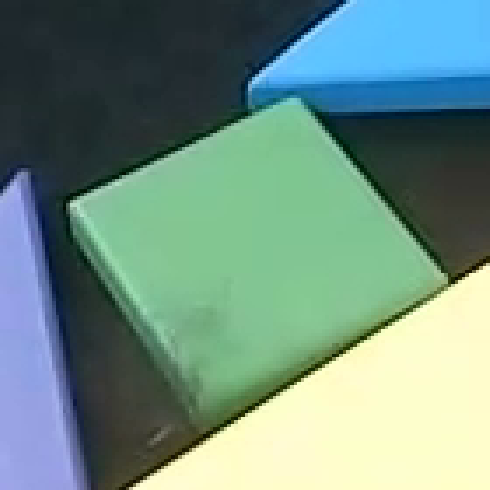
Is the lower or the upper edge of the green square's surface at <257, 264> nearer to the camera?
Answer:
The lower edge.
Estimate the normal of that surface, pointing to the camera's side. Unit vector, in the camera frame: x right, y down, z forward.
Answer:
[0.02, -0.51, -0.86]
